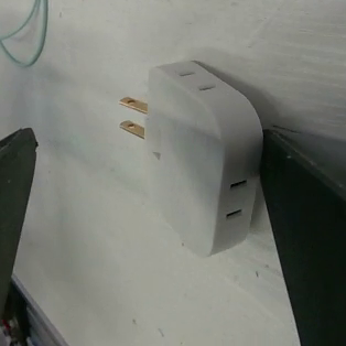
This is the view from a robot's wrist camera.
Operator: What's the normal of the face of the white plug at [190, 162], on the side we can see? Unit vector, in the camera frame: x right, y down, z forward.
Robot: x=-0.85, y=0.24, z=-0.47
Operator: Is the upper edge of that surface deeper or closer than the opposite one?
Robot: Closer.
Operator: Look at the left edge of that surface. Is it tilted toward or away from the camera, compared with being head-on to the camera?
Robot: Away.
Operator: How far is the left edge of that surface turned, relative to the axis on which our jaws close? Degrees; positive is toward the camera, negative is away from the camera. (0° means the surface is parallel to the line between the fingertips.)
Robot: -60
